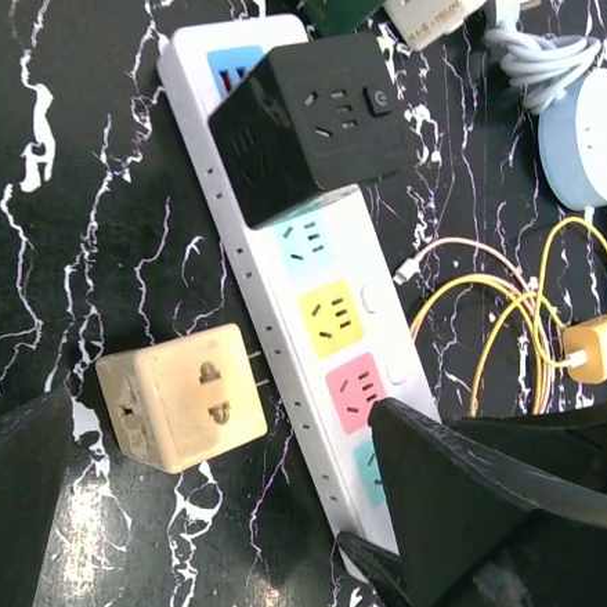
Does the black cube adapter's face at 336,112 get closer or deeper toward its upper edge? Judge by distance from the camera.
Deeper.
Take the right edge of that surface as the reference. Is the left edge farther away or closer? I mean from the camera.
Closer.
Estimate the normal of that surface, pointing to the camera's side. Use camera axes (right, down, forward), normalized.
x=0.53, y=-0.13, z=-0.83
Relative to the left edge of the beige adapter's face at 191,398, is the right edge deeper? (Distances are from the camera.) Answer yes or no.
Yes.
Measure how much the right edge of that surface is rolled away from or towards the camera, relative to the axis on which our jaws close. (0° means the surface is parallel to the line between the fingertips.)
27 deg away from the camera.
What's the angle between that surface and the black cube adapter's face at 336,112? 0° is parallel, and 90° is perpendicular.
2 deg.
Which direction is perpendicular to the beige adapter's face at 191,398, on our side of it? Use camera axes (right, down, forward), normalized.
x=0.57, y=-0.15, z=-0.81
